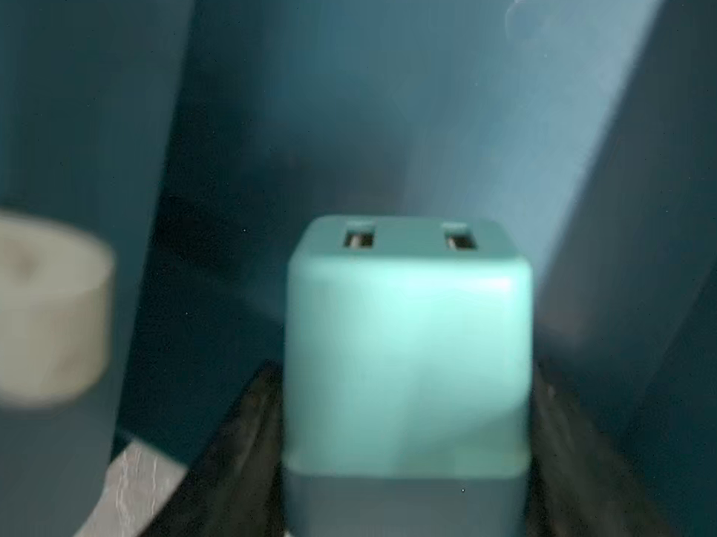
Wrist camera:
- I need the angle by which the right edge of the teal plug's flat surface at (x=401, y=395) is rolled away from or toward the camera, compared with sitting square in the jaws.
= 3° away
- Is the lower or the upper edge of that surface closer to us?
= Upper
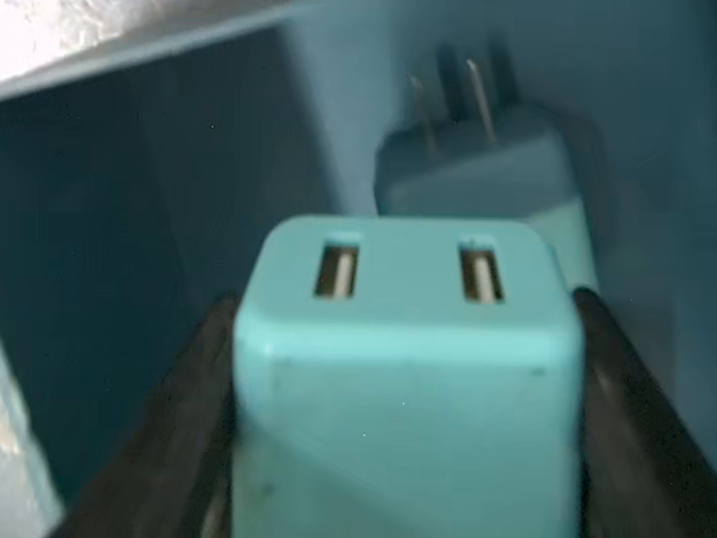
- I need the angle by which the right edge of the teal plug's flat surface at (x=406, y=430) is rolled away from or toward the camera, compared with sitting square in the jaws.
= 1° away
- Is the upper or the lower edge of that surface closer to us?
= Upper
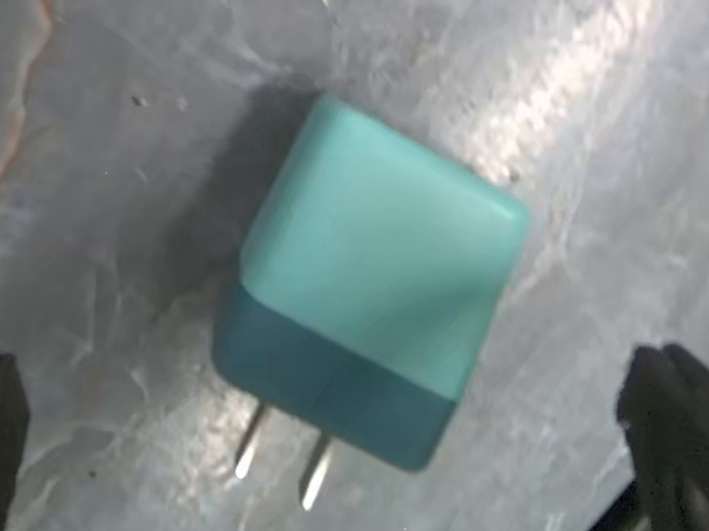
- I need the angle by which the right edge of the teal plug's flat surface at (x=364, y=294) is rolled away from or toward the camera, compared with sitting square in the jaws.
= 7° away
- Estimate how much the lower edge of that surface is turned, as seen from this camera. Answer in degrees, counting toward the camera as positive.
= -18
